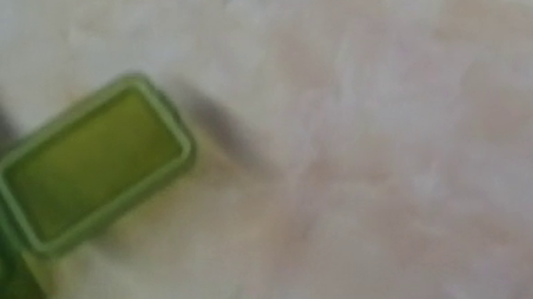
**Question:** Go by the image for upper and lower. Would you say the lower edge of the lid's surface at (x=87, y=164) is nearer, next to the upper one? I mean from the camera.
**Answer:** Yes.

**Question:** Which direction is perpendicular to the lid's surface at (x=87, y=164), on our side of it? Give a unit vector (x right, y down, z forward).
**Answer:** [-0.12, -0.50, -0.86]

